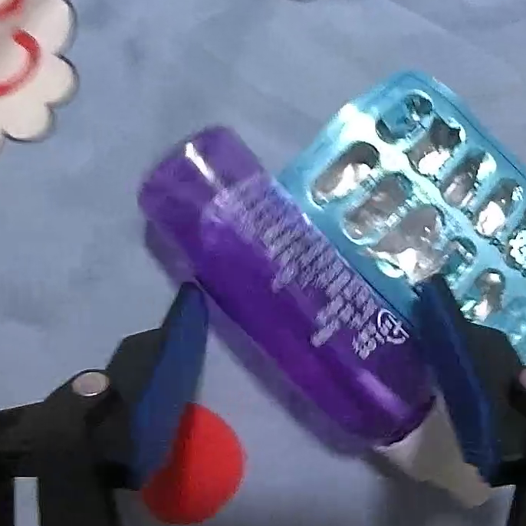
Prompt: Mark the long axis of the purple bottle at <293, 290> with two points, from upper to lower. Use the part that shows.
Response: <177, 147> and <416, 426>

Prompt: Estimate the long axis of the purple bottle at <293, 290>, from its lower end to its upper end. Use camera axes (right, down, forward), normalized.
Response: (-0.64, -0.77, 0.05)

